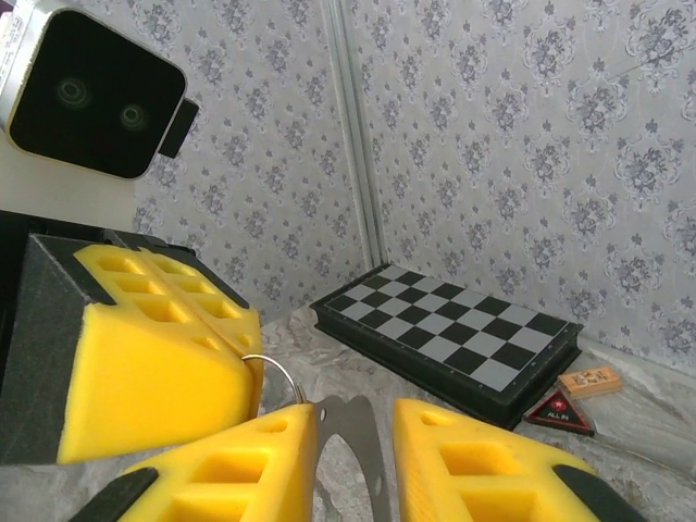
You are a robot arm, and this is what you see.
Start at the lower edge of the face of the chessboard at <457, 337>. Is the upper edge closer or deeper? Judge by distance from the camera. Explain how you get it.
Normal (right, down, forward): [-0.18, -0.89, -0.42]
Result: deeper
